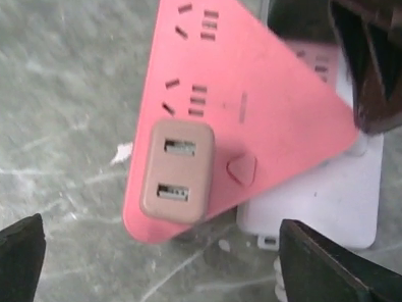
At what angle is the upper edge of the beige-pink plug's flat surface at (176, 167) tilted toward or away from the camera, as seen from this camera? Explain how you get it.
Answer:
Normal (right, down, forward): (0.05, -0.16, -0.99)
Result: Away by 7°
